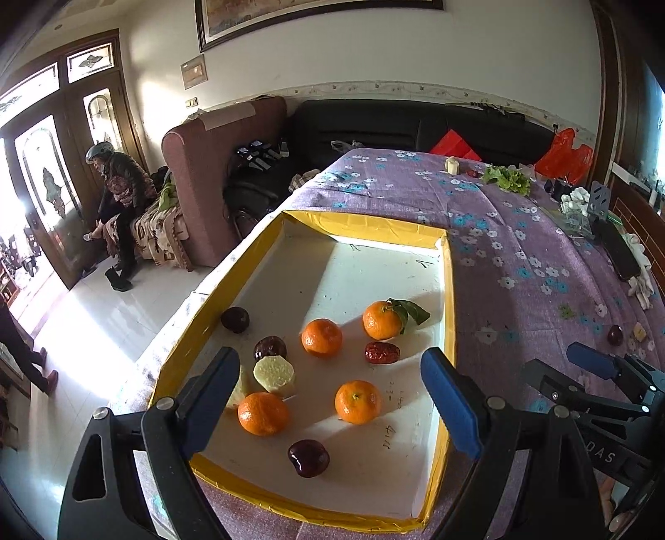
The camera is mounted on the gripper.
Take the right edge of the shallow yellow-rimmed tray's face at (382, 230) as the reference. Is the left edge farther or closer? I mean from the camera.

farther

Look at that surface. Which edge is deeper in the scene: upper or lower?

lower

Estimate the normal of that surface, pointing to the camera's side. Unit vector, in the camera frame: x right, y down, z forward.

[-0.31, 0.49, -0.81]

